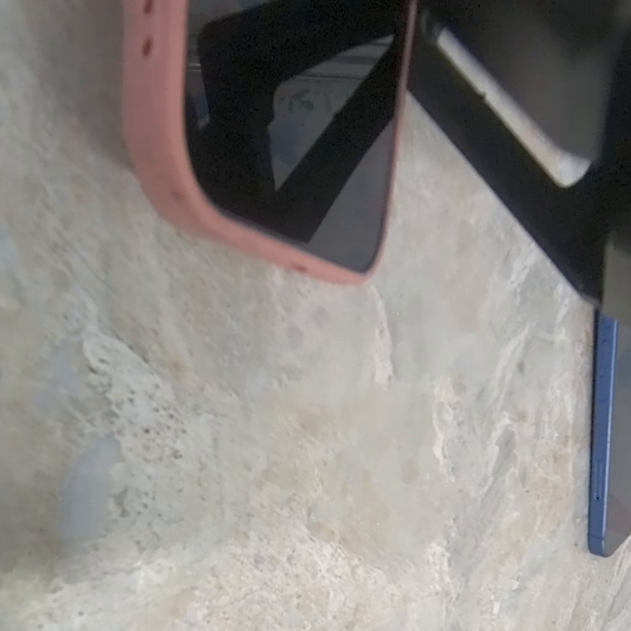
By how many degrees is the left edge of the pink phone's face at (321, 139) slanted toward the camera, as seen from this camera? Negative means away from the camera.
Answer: 47
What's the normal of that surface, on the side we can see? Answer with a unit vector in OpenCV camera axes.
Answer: x=0.71, y=-0.02, z=-0.71
